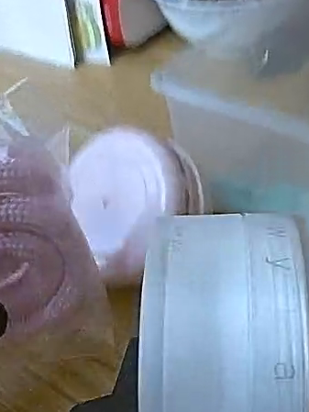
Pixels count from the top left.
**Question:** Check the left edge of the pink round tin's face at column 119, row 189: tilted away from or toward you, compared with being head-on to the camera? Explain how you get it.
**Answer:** Normal (right, down, forward): [-0.45, -0.24, -0.86]
Result: away

